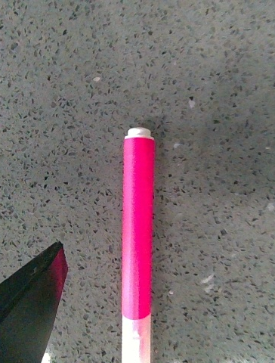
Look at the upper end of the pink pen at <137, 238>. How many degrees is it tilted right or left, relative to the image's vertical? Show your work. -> Ends: upper <138, 128>; lower <136, 362>
Result: 0°.
